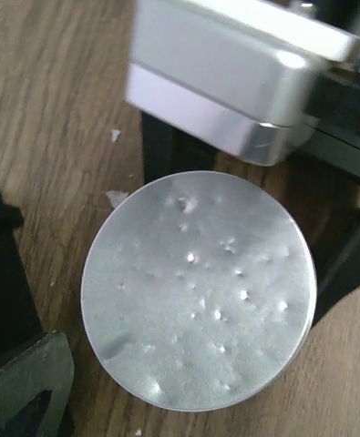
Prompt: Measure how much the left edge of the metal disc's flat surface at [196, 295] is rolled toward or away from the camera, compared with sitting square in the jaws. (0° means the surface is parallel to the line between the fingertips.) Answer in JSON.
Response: {"direction": "away", "degrees": 4}

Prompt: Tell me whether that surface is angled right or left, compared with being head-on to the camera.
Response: Left

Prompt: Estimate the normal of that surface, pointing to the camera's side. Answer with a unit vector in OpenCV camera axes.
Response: [-0.23, -0.31, -0.92]

